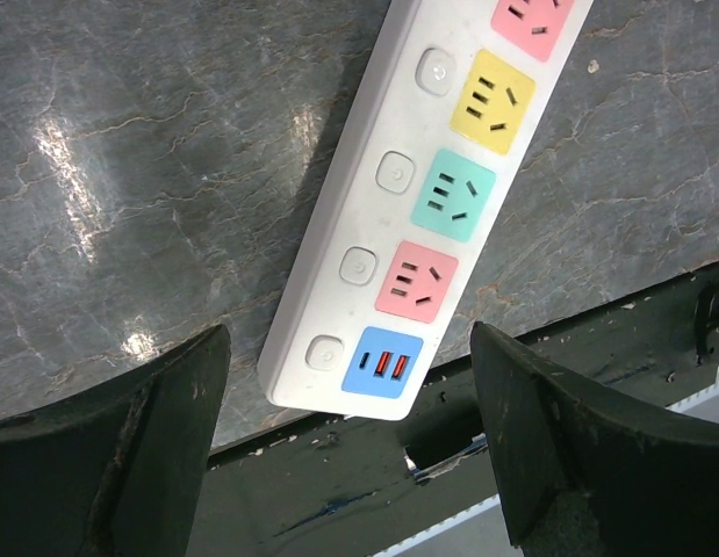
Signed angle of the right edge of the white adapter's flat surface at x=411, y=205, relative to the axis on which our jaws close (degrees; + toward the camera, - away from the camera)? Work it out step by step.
Normal (right, down, forward): (0.36, 0.32, -0.88)
Line between the fingertips: (1.00, -0.01, 0.01)
Result: -21
